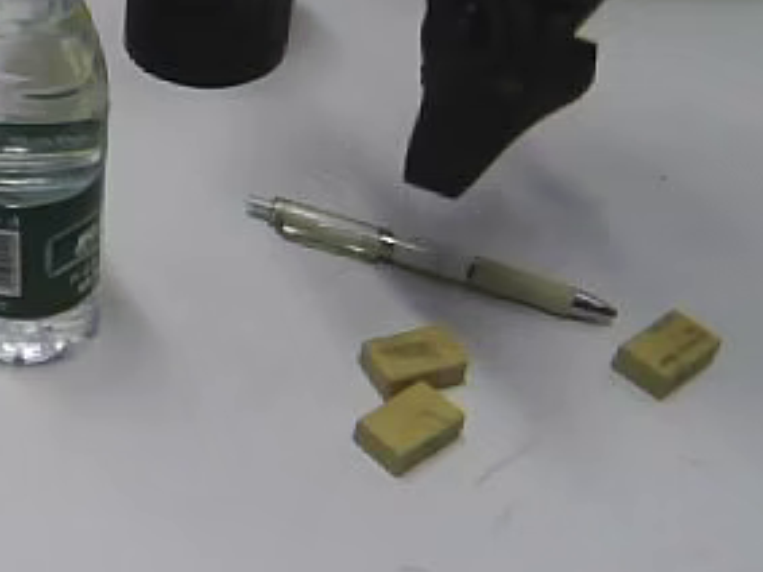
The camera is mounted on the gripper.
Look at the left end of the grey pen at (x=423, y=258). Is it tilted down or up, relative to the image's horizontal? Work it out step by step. Ends: left (x=245, y=208); right (x=617, y=313)
Result: up
